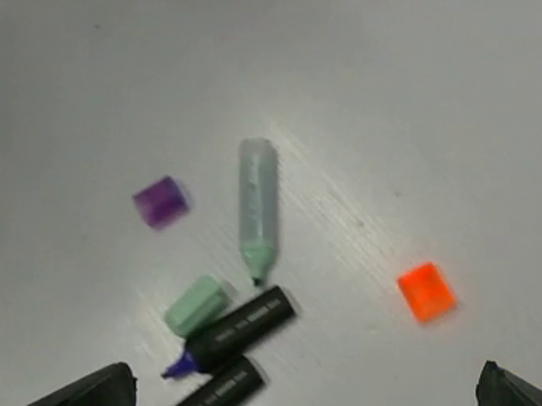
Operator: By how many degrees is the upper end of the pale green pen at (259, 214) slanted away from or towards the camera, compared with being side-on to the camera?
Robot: Away by 19 deg
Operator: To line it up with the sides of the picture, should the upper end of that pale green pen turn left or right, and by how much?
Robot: 0 deg
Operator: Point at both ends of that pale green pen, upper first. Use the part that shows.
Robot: (259, 139) and (260, 286)
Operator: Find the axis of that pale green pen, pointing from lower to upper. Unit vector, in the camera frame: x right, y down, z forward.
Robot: (0.00, -0.94, 0.35)
